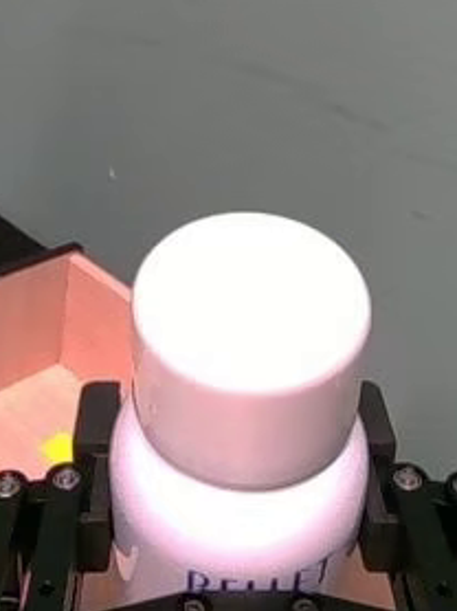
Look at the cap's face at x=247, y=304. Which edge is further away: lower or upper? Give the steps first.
Normal (right, down, forward): (0.03, -0.66, -0.75)
Result: Upper.
